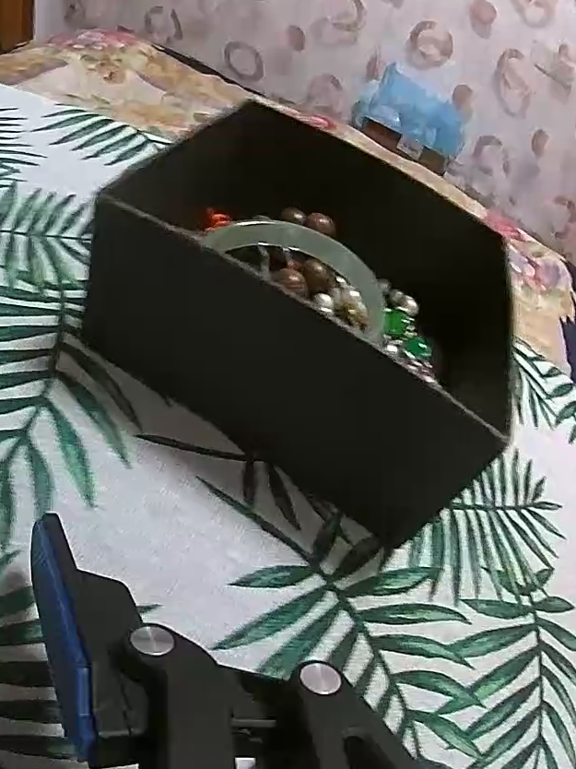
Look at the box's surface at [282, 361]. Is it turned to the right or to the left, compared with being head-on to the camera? left
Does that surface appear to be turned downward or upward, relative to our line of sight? down
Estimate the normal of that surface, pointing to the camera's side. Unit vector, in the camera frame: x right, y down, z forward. x=-0.35, y=0.59, z=-0.73
